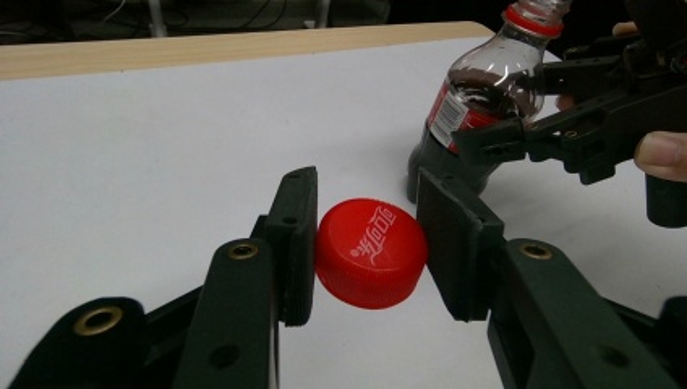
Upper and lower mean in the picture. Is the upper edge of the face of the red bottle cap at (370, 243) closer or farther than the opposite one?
farther
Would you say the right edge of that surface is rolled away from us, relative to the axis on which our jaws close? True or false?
true
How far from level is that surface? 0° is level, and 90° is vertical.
7 deg
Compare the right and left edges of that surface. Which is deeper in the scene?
the right edge
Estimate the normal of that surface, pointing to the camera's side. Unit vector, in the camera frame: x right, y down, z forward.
(0.15, -0.72, -0.68)
